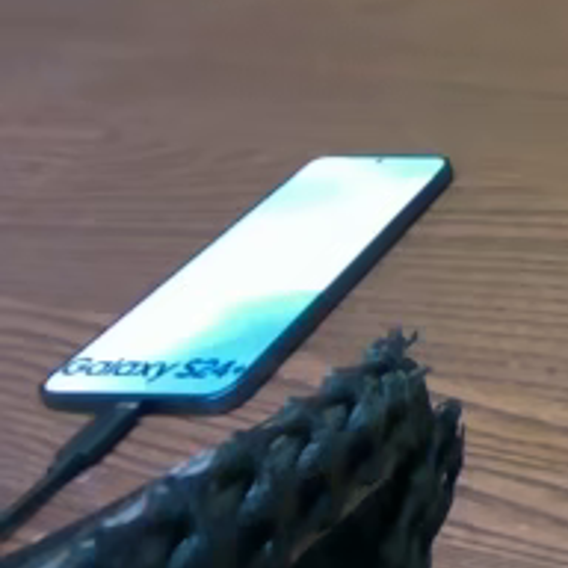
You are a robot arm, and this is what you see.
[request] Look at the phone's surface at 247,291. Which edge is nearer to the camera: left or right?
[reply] right
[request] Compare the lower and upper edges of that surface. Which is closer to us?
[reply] lower
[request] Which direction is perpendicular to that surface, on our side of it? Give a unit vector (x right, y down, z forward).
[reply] (-0.34, -0.80, -0.50)
